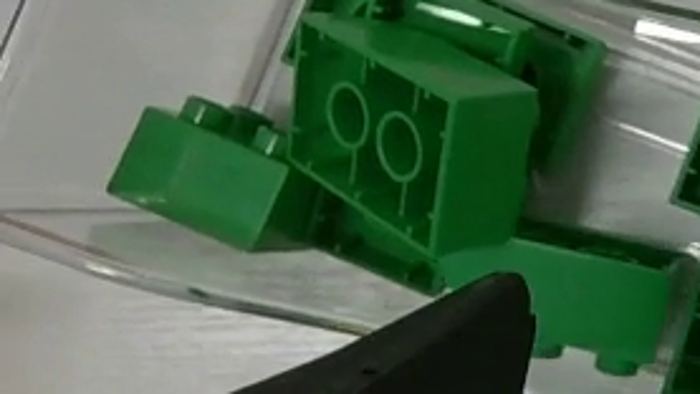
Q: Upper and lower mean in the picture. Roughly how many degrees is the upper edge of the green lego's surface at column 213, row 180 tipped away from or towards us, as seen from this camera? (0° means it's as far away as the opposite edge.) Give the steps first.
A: Normal (right, down, forward): x=-0.35, y=-0.06, z=-0.93
Result: Away from us by 5°
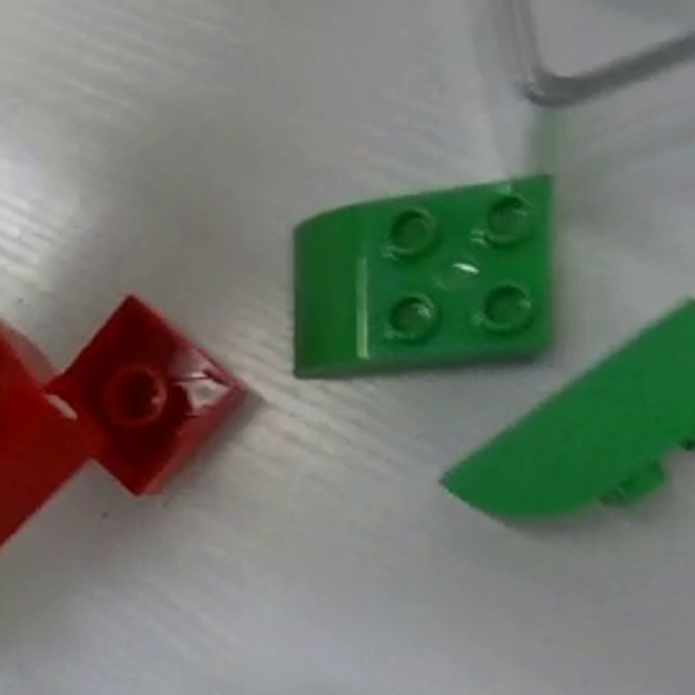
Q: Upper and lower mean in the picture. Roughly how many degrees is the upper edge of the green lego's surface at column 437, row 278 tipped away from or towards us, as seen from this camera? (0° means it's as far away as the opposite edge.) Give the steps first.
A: Normal (right, down, forward): x=-0.07, y=-0.12, z=-0.99
Result: Away from us by 10°
